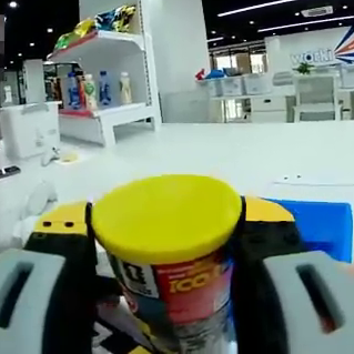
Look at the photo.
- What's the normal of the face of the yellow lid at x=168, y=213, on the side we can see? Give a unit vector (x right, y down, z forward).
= x=-0.05, y=-0.87, z=-0.49
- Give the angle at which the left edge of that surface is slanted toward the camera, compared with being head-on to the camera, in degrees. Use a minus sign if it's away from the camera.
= -6
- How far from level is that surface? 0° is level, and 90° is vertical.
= 7°.
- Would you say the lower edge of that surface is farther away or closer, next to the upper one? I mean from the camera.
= Closer.
